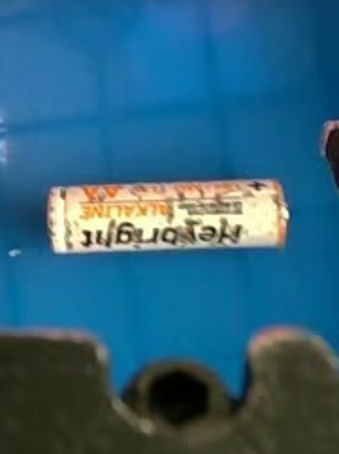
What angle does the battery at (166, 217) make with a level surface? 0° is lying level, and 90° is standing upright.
0°.
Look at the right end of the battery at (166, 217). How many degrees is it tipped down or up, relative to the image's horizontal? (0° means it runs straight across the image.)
Up by 2°.
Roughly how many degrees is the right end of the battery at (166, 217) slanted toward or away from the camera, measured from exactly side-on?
Away from the camera by 2°.
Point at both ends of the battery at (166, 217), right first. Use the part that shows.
(287, 212) and (47, 222)
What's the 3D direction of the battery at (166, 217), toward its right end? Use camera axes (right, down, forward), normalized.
(1.00, -0.05, 0.04)
